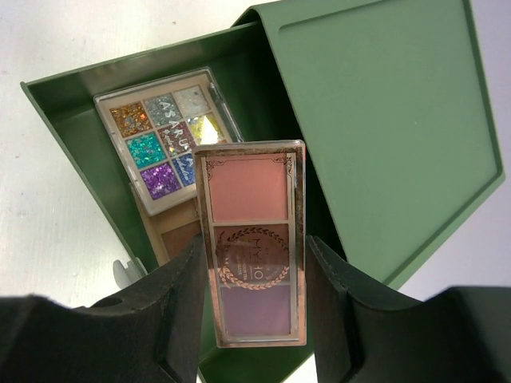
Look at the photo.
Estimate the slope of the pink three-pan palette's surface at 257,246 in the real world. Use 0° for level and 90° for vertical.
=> 34°
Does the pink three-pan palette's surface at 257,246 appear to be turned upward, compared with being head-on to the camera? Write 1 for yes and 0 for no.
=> 0
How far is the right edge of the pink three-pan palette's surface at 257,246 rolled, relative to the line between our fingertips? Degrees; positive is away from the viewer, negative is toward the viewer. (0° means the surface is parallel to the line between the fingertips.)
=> -1
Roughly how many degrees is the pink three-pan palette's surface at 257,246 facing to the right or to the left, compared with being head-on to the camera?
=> left by 1°
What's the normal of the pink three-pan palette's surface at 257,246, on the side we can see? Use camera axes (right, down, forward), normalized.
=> [-0.02, 0.26, -0.96]
